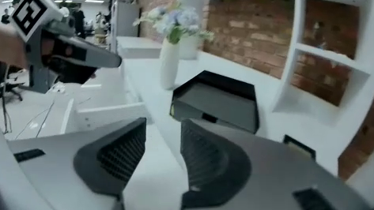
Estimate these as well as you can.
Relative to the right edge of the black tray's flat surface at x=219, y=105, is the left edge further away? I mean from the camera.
no
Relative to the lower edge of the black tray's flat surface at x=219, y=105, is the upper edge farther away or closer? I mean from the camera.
farther away
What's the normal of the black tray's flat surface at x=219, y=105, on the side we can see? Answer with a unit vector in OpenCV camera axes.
(0.19, -0.80, -0.58)
